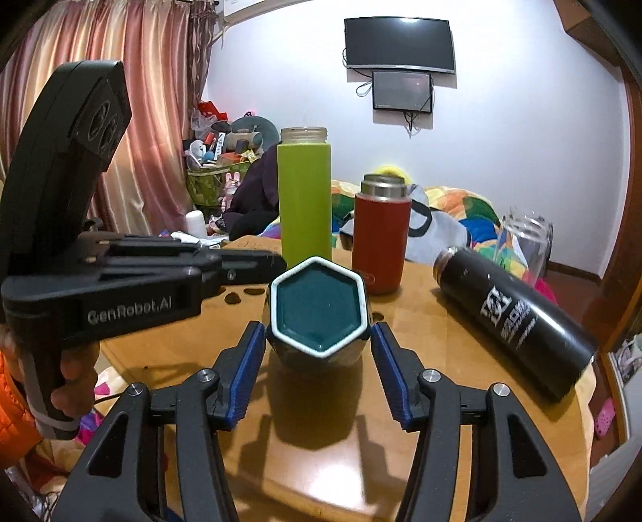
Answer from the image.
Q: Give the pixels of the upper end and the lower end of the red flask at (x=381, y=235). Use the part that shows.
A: (x=385, y=175) and (x=375, y=295)
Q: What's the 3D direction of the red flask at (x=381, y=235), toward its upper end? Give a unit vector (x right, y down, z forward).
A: (0.00, -0.92, -0.39)
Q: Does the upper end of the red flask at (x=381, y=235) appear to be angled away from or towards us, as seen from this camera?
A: Towards us
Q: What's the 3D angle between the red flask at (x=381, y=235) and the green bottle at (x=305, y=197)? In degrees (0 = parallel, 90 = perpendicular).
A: 3 degrees
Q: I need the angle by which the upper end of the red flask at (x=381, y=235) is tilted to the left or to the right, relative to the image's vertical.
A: 4 degrees to the right
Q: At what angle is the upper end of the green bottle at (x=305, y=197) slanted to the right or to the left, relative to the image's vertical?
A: 1 degree to the left
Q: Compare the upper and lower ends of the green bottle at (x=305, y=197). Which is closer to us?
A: The upper end
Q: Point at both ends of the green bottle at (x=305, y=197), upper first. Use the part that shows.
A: (x=304, y=127) and (x=306, y=268)
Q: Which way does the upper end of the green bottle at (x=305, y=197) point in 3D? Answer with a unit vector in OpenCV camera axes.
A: (0.01, -0.90, -0.43)
